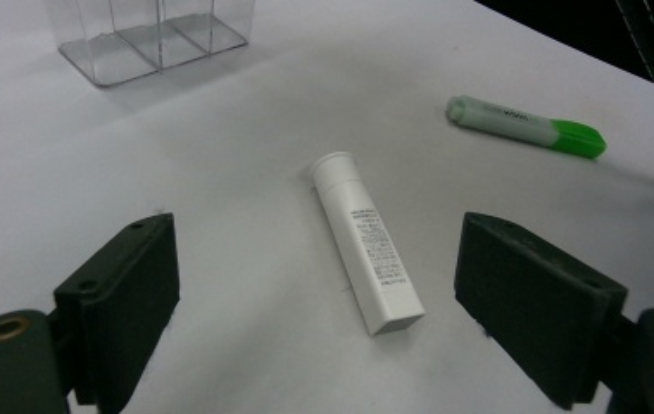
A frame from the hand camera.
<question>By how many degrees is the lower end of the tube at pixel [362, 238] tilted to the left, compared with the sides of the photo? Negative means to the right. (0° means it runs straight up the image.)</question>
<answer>-25</answer>
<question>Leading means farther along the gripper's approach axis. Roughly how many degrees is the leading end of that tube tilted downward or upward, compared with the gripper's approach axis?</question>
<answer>up by 38°</answer>
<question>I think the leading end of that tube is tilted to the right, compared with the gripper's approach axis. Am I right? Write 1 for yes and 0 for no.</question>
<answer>0</answer>
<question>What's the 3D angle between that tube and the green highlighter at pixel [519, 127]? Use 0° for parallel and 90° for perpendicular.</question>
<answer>66°</answer>
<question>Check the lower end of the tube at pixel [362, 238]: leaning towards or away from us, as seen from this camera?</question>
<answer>towards</answer>
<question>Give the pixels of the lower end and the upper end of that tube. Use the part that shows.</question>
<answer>[403, 327] and [324, 156]</answer>
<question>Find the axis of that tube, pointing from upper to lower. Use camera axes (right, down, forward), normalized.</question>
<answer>[0.34, 0.79, -0.51]</answer>
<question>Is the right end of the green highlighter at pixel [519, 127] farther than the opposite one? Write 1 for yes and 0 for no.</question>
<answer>1</answer>
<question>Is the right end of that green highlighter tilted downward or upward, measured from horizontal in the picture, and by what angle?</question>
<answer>down by 13°</answer>
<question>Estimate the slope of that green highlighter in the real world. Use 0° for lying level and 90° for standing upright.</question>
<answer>1°</answer>
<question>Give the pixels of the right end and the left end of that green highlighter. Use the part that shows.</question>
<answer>[606, 147] and [446, 109]</answer>
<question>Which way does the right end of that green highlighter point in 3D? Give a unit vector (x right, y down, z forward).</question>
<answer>[0.96, 0.21, 0.17]</answer>
